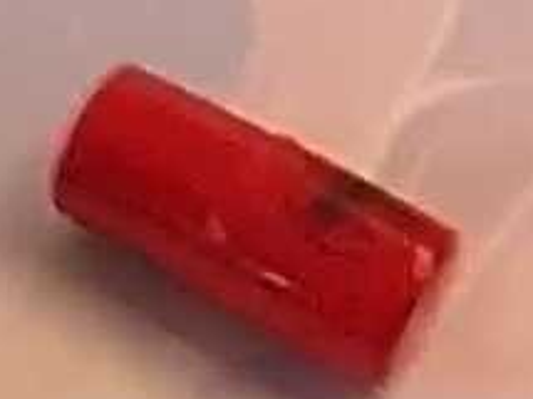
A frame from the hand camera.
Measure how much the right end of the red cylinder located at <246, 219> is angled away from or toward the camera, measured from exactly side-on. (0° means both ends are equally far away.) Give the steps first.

Ends: right <416, 335>; left <73, 109>
Axis, left to right (right, down, forward): x=0.81, y=0.52, z=-0.27
Result: Toward the camera by 16°.

